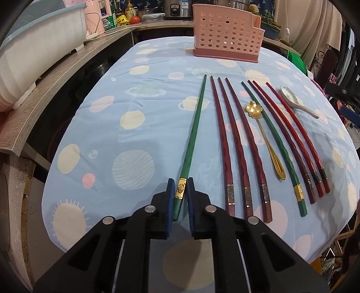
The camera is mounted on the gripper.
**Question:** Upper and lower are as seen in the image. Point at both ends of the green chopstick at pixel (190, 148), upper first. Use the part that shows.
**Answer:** (205, 74) and (173, 220)

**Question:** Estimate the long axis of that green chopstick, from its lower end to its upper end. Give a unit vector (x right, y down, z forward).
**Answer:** x=0.22, y=-0.83, z=0.52

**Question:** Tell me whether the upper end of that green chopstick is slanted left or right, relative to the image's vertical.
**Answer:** right

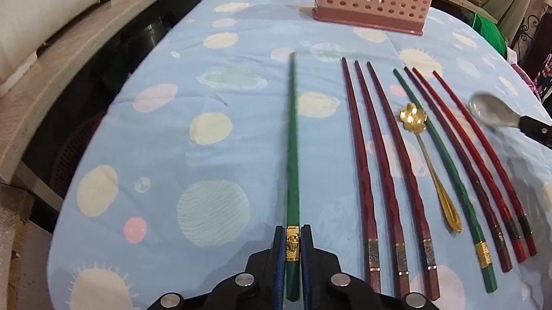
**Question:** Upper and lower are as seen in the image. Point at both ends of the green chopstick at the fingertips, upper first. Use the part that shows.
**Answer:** (292, 53) and (293, 301)

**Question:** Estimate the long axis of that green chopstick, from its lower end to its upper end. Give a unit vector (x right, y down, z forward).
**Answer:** x=0.04, y=-0.75, z=0.66

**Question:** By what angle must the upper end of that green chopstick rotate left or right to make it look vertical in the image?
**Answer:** 0°

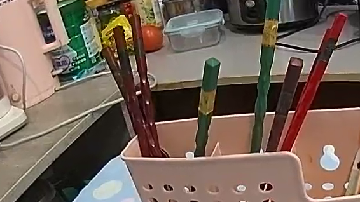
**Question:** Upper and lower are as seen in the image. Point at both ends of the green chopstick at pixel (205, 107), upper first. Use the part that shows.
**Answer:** (213, 57) and (199, 157)

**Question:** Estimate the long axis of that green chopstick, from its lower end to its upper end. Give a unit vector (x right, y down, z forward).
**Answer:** x=0.04, y=-0.72, z=-0.69

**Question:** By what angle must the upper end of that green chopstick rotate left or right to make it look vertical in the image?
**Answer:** turn it left by 8°

